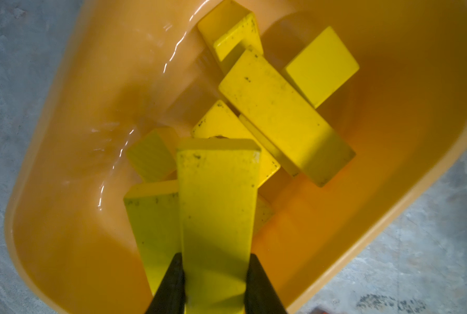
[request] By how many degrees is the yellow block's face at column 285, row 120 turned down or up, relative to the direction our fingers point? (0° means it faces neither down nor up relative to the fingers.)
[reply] 15 degrees up
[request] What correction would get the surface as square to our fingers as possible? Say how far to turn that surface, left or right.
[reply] Turn it 6 degrees right
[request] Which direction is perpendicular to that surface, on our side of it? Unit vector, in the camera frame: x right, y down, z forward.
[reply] x=0.02, y=0.20, z=-0.98
